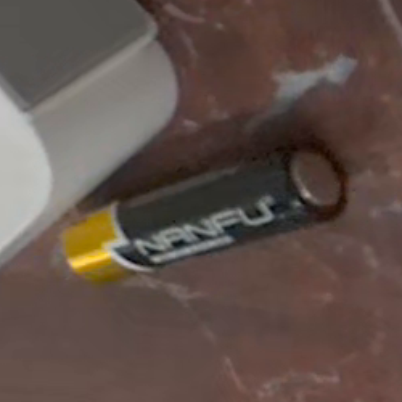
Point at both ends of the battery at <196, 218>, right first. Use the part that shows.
<342, 175> and <65, 256>
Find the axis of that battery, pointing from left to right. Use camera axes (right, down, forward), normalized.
[0.75, -0.28, -0.60]
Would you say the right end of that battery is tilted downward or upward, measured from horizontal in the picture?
upward
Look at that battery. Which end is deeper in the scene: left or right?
the left end
